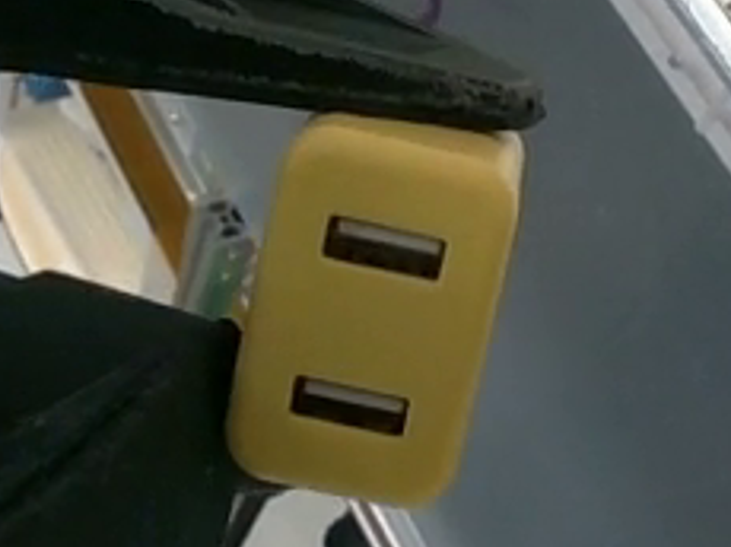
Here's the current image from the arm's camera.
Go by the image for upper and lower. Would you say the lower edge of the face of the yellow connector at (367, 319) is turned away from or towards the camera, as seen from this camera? Away
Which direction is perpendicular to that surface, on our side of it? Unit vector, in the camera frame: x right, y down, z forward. (-0.13, 0.24, -0.96)
